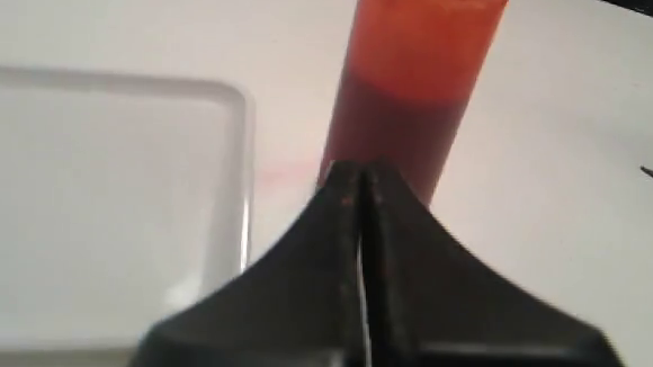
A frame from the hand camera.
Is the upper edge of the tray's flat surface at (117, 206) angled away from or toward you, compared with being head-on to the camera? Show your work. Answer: Normal (right, down, forward): [0.16, -0.73, -0.66]
Result: Away
